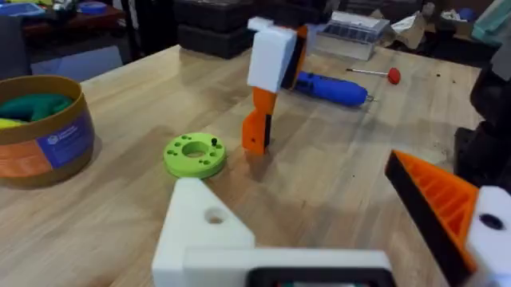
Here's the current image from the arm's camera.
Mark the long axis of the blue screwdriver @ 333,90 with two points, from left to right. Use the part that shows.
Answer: 296,80 and 371,100
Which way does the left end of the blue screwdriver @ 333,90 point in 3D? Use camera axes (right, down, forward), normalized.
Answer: x=-0.87, y=-0.33, z=0.37
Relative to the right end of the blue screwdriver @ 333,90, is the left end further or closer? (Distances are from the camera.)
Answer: further
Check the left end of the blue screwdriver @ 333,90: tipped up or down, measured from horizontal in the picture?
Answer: up
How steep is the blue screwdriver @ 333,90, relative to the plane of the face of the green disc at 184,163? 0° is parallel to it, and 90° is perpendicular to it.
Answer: 0°
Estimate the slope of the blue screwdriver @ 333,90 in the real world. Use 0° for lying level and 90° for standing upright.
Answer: 0°
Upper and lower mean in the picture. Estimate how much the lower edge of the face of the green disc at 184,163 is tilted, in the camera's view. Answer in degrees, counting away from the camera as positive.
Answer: -48
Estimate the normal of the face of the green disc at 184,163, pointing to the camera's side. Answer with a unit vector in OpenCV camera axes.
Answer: x=0.04, y=-0.78, z=-0.62
